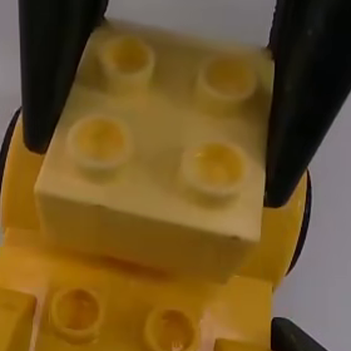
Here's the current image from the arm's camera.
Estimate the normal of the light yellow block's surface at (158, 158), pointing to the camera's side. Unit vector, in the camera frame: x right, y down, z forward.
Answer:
x=0.17, y=-0.45, z=-0.88
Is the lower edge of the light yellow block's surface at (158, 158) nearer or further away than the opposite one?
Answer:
Nearer.
